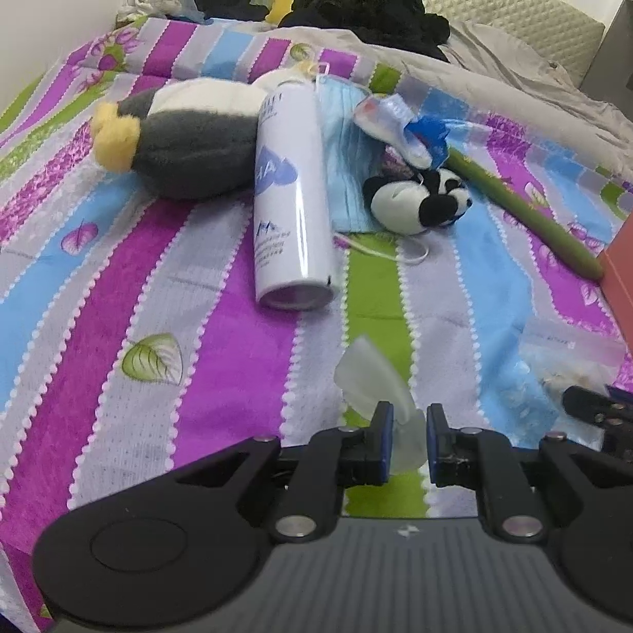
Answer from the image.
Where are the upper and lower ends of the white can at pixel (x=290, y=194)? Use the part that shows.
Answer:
(x=287, y=80) and (x=300, y=310)
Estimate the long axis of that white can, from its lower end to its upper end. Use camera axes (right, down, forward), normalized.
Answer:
(-0.13, -0.94, 0.31)
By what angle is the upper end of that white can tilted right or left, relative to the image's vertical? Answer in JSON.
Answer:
{"direction": "left", "degrees": 3}
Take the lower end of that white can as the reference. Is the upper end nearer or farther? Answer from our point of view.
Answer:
farther
